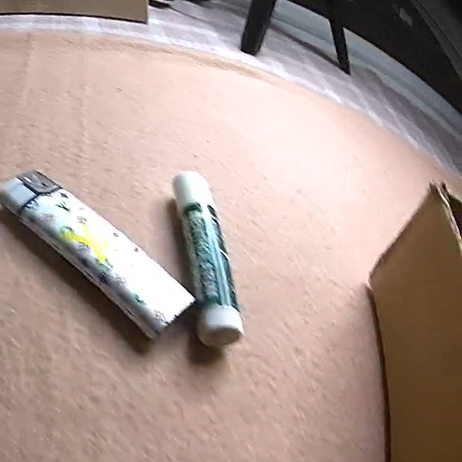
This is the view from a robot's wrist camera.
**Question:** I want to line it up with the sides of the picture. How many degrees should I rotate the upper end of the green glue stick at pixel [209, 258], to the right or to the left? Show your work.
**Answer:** Ends: upper [186, 171]; lower [224, 346]
Result: Turn it 12 degrees to the right

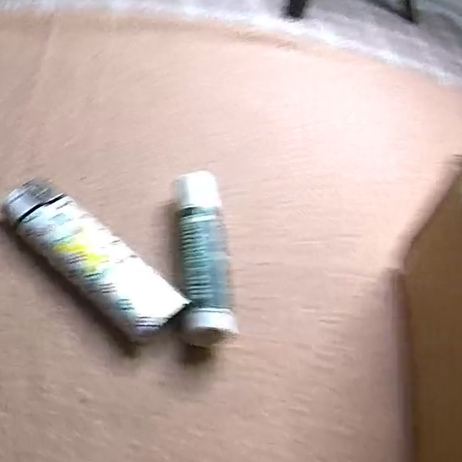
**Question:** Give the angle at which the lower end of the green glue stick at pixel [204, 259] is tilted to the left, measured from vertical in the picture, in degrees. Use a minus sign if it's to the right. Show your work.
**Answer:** Ends: lower [211, 347]; upper [191, 172]
Result: -7

